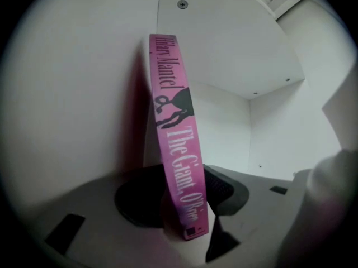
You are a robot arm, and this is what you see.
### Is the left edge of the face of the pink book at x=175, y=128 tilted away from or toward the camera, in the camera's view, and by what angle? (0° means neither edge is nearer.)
13° toward

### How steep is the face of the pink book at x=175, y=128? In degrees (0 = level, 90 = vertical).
89°

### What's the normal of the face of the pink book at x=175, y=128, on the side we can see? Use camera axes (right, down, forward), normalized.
[0.25, -0.01, -0.97]

